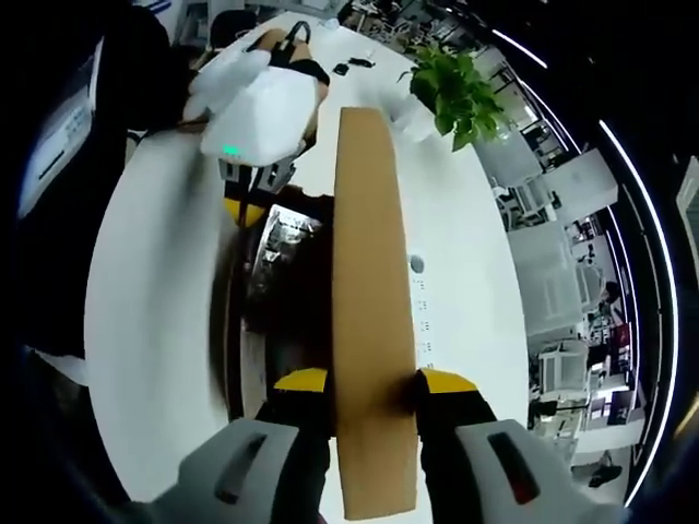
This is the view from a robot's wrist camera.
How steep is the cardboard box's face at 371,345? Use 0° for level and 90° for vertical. 28 deg
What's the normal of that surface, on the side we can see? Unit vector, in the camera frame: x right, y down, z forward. (0.00, -0.37, -0.93)
